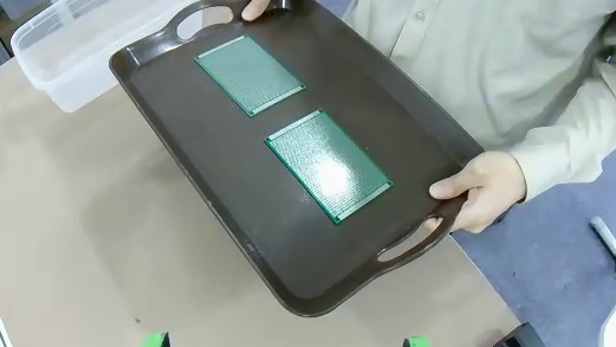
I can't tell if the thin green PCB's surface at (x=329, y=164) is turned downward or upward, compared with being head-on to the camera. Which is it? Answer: upward
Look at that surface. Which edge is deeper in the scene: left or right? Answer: the right edge
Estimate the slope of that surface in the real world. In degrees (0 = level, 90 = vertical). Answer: 2°
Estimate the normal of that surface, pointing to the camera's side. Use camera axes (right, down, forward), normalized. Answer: x=0.10, y=-0.51, z=-0.85
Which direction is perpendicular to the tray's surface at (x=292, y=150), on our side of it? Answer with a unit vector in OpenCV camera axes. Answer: x=0.11, y=-0.51, z=-0.86
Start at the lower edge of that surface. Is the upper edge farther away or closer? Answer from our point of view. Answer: farther away
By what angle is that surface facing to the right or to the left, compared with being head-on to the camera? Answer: to the right by 5°
